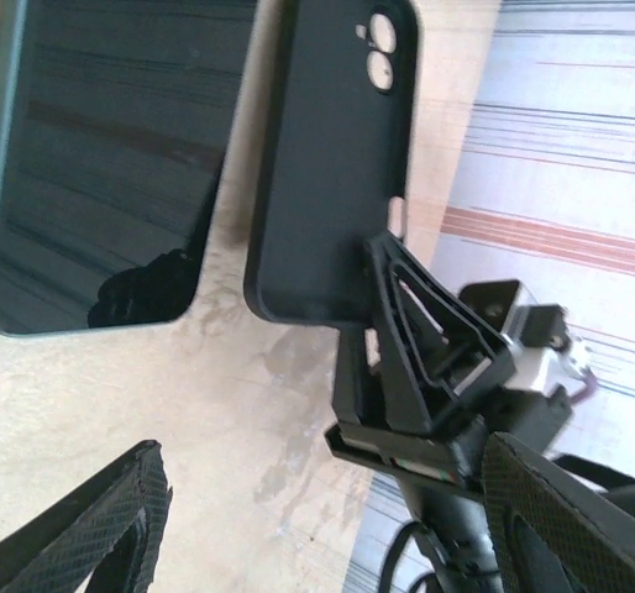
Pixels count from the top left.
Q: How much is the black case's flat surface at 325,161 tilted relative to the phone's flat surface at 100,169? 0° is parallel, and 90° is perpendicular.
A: 23°
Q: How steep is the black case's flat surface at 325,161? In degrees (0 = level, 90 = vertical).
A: 23°
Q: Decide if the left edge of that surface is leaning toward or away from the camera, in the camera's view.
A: Toward
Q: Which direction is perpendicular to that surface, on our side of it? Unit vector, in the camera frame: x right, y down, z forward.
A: x=0.66, y=0.08, z=-0.75
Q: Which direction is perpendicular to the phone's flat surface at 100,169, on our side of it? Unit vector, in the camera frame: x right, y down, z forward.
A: x=0.84, y=0.28, z=-0.47
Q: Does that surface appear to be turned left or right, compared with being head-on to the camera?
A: Right
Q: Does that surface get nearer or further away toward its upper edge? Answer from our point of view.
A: Nearer
